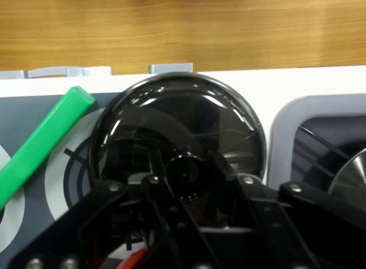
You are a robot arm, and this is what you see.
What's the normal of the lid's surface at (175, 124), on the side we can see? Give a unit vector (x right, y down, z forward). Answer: x=0.18, y=0.09, z=-0.98
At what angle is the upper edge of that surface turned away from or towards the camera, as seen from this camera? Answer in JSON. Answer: {"direction": "towards", "degrees": 3}
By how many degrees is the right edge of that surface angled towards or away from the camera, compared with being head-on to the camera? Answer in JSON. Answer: {"direction": "away", "degrees": 9}
